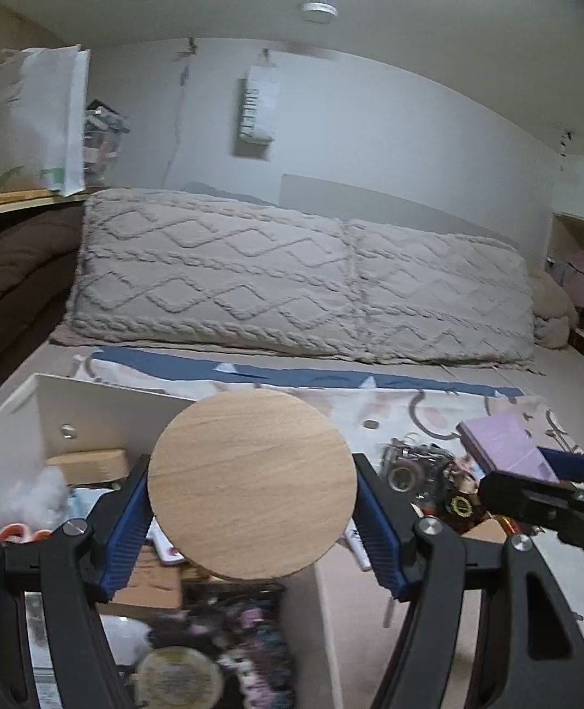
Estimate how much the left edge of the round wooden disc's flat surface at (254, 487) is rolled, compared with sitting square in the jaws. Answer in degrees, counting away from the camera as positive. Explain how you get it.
Normal (right, down, forward): [0.16, -0.65, -0.74]
Line between the fingertips: [0.99, 0.01, 0.14]
Result: -3

